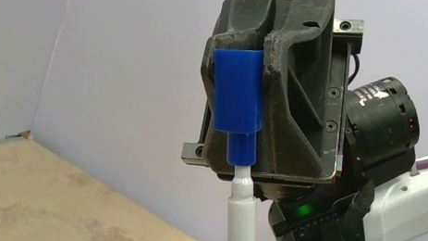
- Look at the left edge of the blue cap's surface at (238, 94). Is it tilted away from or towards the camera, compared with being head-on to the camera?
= away
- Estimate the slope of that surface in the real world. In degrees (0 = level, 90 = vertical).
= 89 deg
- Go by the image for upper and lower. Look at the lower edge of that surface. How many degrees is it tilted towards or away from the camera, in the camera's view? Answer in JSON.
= {"direction": "away", "degrees": 6}
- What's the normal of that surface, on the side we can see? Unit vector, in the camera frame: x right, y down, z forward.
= [-0.20, 0.16, -0.97]
